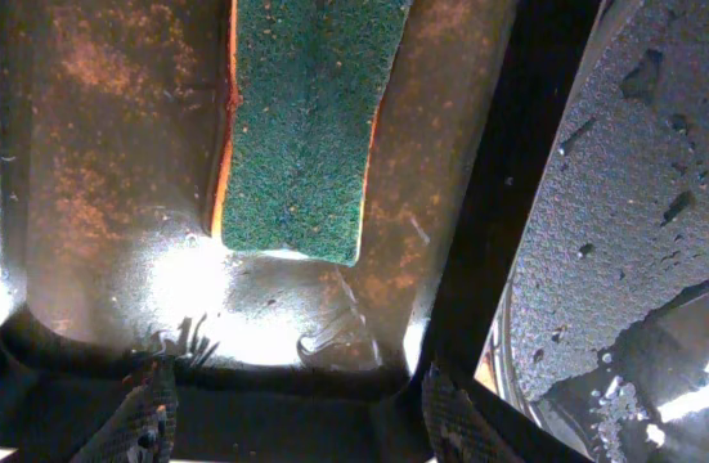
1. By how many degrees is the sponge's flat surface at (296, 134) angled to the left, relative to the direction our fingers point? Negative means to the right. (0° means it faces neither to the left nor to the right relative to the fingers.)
-7
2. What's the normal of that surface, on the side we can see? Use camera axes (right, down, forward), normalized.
(0.23, 0.31, -0.92)
